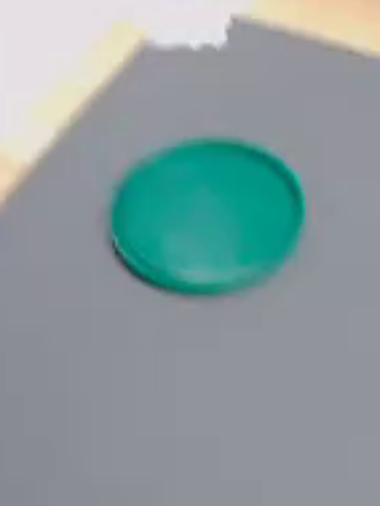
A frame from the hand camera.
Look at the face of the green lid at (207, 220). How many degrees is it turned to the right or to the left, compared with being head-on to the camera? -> 2° left
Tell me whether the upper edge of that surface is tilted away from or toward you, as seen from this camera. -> away
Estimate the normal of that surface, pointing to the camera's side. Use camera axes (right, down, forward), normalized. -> x=-0.05, y=-0.60, z=-0.80
